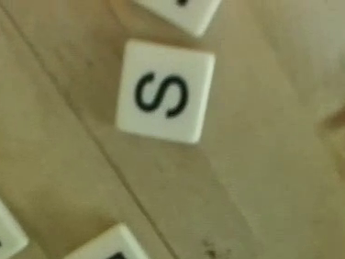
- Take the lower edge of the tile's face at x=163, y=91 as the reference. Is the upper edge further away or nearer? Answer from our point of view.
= nearer
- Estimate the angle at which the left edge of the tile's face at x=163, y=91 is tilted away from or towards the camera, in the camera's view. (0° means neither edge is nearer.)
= away by 6 degrees
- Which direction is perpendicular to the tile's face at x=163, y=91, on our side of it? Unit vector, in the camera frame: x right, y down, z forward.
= (-0.09, 0.19, -0.98)
